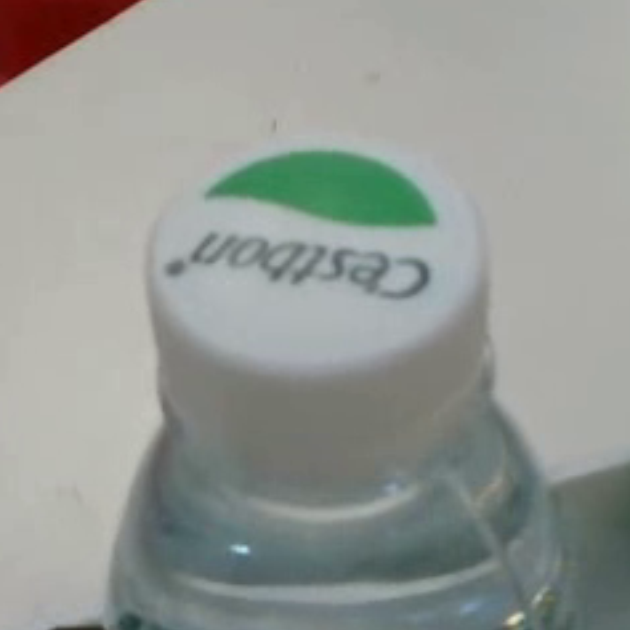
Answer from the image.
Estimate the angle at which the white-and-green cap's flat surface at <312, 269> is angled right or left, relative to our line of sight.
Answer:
7° left.
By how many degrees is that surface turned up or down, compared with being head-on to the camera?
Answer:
42° up.
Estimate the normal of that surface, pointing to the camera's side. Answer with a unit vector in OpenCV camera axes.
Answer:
(-0.09, -0.65, -0.76)
